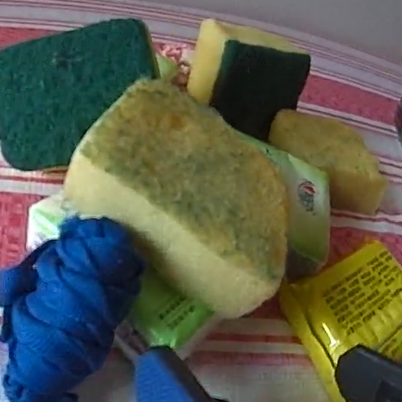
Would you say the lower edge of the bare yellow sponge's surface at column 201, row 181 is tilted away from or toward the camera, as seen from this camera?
toward
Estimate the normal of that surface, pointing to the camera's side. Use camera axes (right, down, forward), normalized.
x=0.47, y=-0.59, z=-0.66
